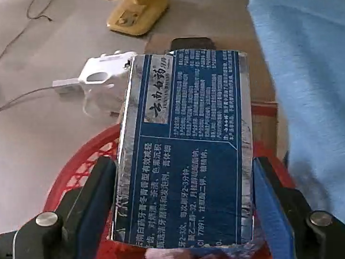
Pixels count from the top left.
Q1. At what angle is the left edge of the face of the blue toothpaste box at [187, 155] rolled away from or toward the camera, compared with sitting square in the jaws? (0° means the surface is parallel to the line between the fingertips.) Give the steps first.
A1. Normal (right, down, forward): [-0.03, -0.32, -0.95]
Line between the fingertips: [1.00, 0.01, -0.01]
Result: Away by 1°.

